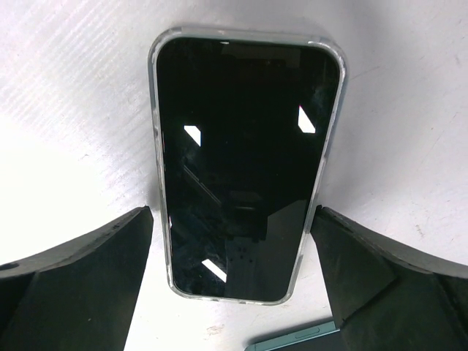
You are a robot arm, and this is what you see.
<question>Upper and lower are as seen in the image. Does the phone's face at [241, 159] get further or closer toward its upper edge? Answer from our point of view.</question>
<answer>closer</answer>
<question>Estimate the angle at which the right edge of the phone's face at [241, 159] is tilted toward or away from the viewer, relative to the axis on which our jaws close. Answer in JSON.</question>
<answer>{"direction": "toward", "degrees": 2}</answer>
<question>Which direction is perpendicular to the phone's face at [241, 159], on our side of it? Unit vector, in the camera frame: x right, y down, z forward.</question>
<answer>(-0.04, 0.50, -0.87)</answer>
